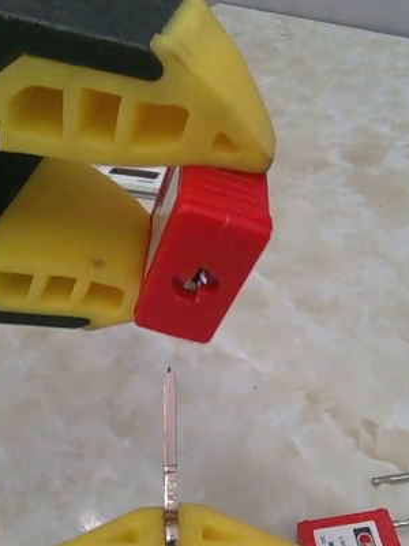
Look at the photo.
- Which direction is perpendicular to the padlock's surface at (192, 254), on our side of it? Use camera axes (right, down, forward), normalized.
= (-0.05, 0.65, -0.76)
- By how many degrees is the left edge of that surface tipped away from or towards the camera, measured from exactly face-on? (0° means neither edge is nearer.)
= 5 degrees away
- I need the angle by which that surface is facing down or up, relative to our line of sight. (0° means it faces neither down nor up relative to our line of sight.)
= 39 degrees down
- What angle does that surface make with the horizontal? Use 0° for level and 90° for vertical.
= 85 degrees
